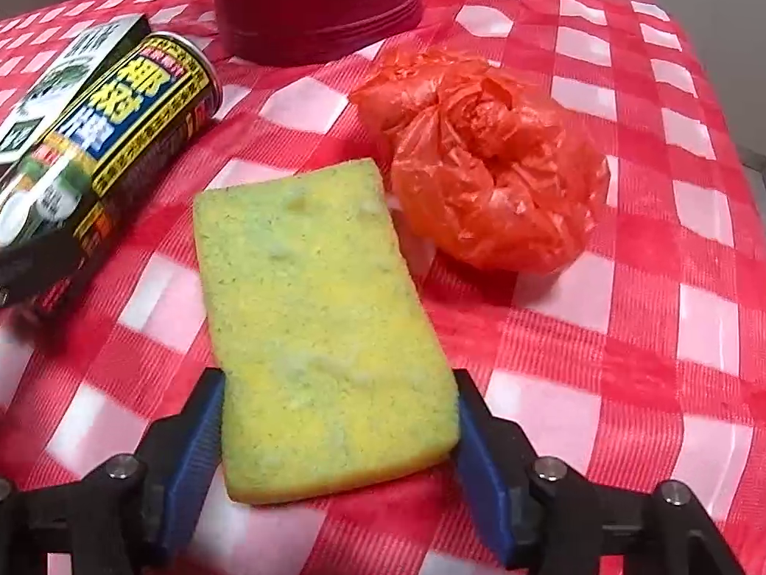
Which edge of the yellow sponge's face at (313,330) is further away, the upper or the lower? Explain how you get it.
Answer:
Normal (right, down, forward): [-0.07, -0.51, -0.86]
Result: The upper edge.
